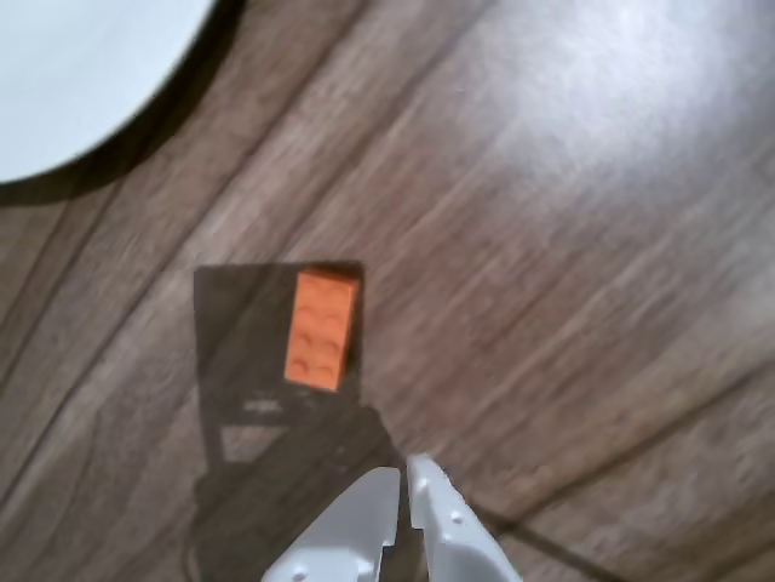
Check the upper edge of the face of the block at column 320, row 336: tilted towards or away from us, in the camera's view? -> towards us
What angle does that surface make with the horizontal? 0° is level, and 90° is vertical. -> 3 degrees
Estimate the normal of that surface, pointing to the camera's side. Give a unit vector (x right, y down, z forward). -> x=-0.07, y=0.11, z=-0.99
